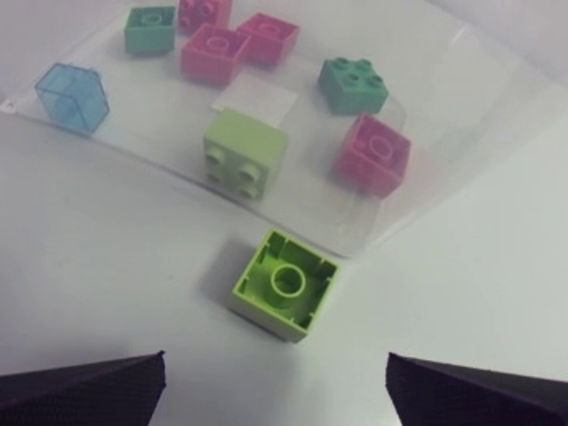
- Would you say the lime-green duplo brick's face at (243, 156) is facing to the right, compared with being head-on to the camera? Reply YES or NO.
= NO
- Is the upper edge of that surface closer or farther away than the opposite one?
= Closer.
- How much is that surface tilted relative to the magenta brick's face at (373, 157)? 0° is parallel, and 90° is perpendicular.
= 2 deg.
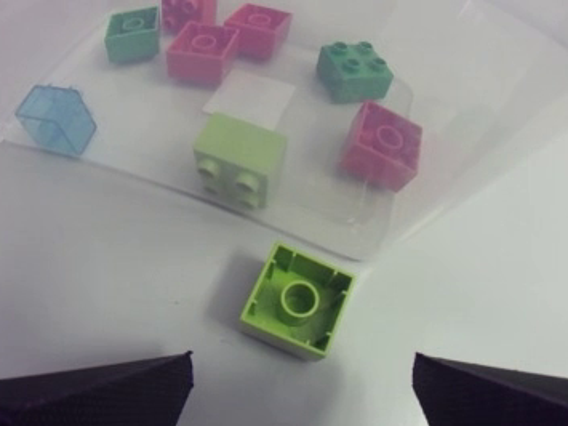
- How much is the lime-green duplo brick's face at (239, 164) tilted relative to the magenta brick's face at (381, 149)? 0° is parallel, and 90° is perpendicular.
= 2 deg.
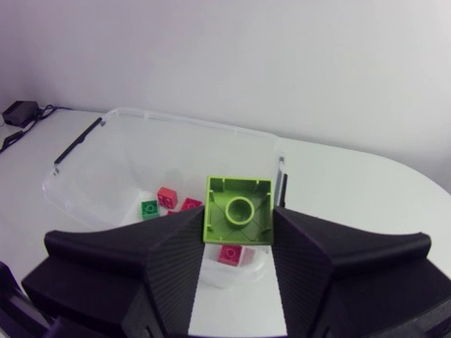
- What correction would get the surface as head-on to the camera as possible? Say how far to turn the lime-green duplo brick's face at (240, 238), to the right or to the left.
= Turn it left by 3 deg.
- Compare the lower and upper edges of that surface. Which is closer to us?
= Lower.
